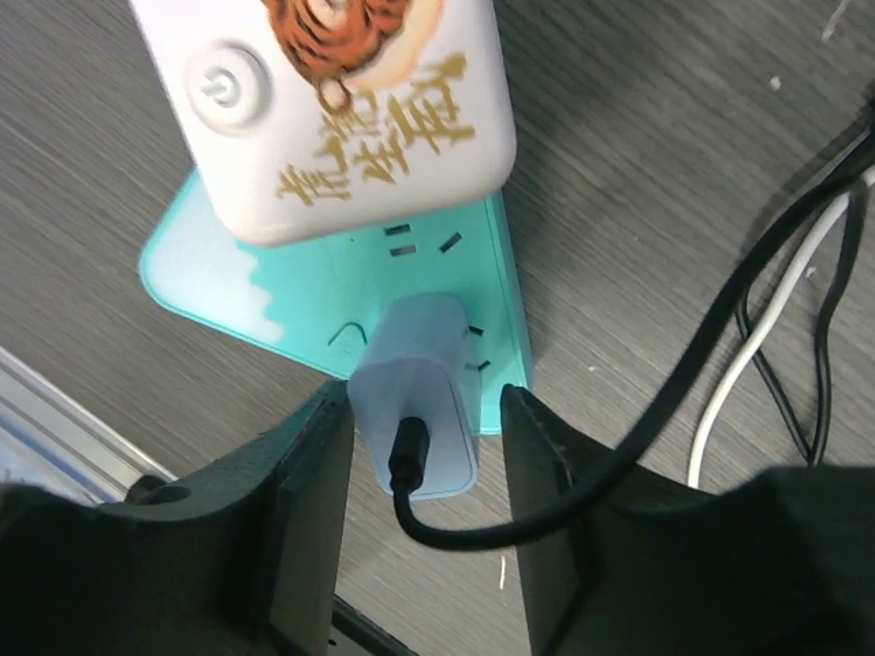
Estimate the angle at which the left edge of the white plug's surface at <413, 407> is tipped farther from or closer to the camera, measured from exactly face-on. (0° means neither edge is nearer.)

8° farther

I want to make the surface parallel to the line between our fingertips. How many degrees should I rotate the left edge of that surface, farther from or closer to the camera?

Turn it 5° closer to the camera

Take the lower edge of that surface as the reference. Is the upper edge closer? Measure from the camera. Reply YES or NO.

YES

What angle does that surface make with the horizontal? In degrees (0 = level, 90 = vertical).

14°

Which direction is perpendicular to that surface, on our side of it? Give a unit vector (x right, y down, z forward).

x=-0.09, y=0.38, z=-0.92

